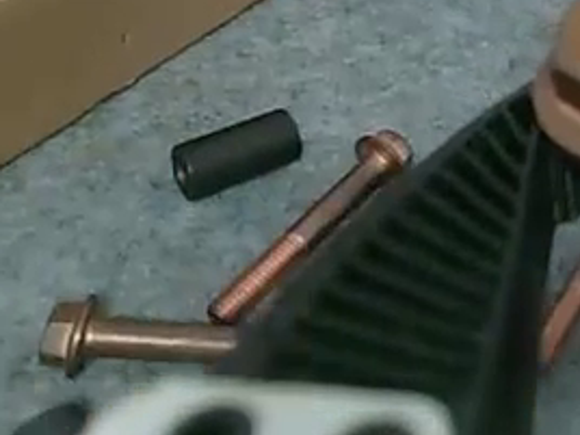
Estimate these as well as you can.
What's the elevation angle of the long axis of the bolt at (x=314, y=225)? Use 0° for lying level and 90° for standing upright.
6 deg.
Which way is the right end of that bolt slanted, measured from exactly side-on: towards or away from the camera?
Away from the camera.
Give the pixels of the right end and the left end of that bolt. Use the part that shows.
(x=403, y=137) and (x=215, y=323)
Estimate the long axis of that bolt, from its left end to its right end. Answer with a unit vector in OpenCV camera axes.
(0.67, -0.65, 0.37)
